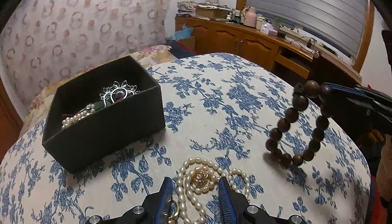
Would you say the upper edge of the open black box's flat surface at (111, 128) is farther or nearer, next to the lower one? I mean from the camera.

Nearer.

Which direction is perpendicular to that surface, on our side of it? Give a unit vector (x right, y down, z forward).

(0.56, 0.57, -0.60)

